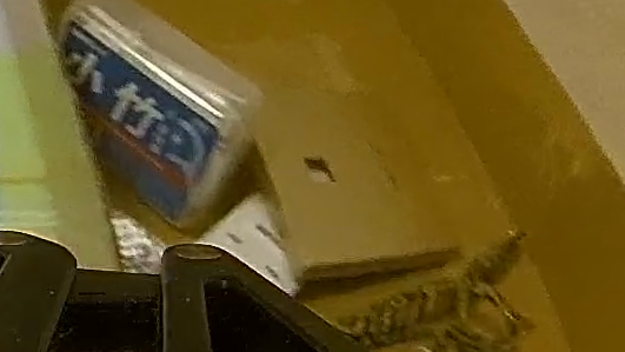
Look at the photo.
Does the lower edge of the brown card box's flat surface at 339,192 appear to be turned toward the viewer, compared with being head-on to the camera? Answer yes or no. Yes.
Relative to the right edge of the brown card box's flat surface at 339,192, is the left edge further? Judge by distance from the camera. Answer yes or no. No.
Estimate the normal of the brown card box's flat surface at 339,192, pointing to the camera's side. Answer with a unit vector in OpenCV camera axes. [0.43, -0.63, -0.64]
